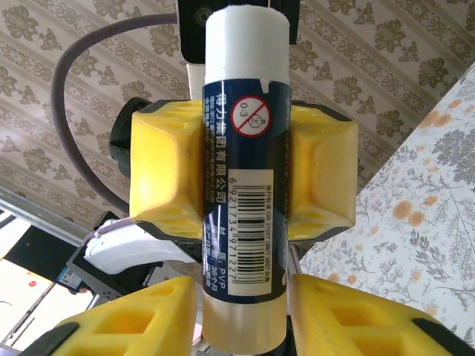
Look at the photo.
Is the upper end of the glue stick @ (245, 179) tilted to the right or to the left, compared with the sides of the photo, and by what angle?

right by 2°

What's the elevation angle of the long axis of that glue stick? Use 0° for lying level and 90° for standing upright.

31°

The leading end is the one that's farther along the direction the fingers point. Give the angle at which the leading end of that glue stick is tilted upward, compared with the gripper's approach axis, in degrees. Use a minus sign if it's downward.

72

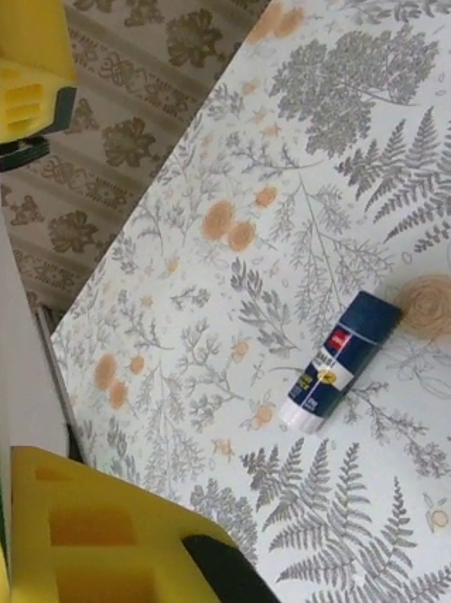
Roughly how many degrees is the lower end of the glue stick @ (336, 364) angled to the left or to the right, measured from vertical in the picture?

left by 35°

